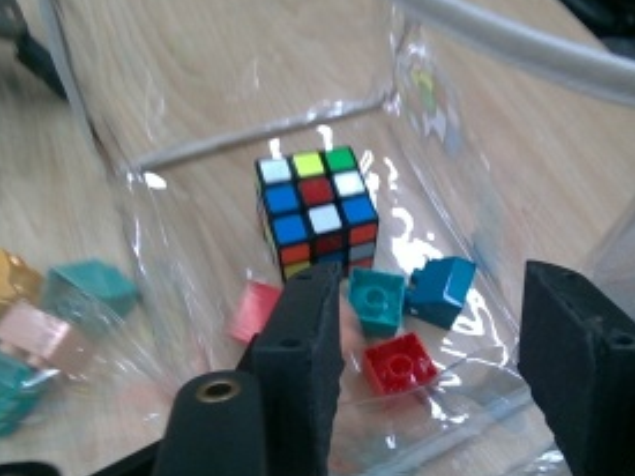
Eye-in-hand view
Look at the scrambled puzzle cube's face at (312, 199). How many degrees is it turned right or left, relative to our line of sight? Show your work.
Normal (right, down, forward): [0.00, -0.51, -0.86]
Result: 1° left.

